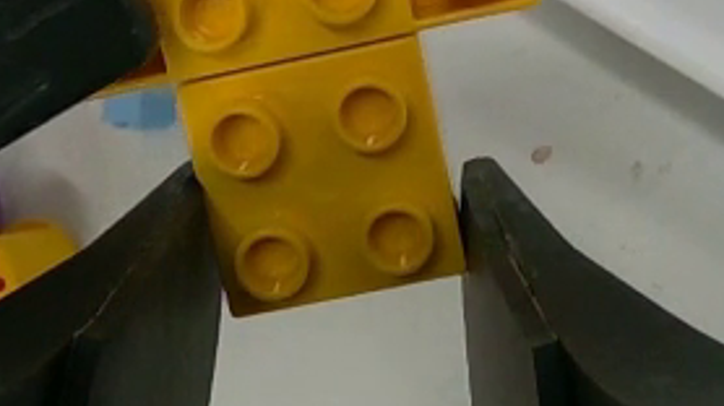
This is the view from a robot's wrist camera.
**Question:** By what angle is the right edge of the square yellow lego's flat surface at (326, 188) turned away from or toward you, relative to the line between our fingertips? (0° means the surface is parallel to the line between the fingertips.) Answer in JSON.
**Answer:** {"direction": "away", "degrees": 1}

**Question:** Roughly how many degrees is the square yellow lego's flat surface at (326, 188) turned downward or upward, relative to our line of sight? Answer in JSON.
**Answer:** {"direction": "down", "degrees": 16}

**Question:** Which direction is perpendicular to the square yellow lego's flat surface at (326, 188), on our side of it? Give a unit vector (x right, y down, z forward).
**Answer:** x=-0.01, y=0.29, z=-0.96

